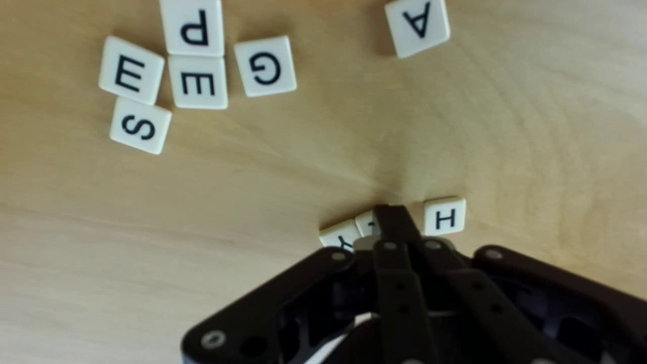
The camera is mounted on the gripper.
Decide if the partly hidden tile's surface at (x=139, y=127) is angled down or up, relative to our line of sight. down
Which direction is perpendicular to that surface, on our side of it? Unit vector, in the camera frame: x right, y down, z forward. x=0.08, y=0.51, z=-0.85
